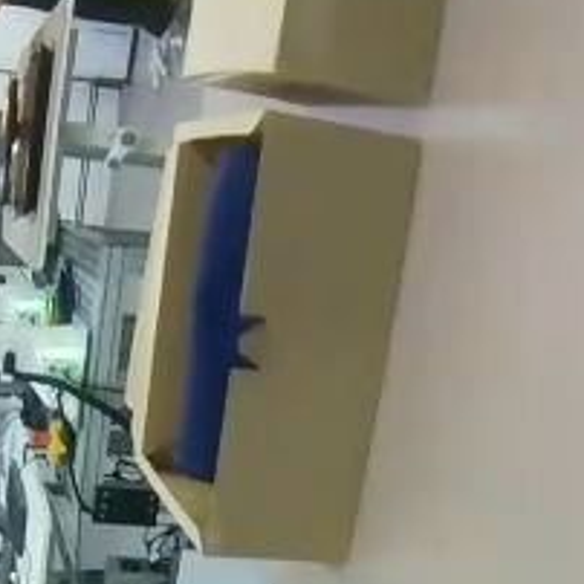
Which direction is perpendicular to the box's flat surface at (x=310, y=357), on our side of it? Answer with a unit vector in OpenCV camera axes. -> [0.31, 0.12, -0.94]
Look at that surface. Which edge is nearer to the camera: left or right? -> the left edge
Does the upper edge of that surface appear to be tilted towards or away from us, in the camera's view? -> towards us
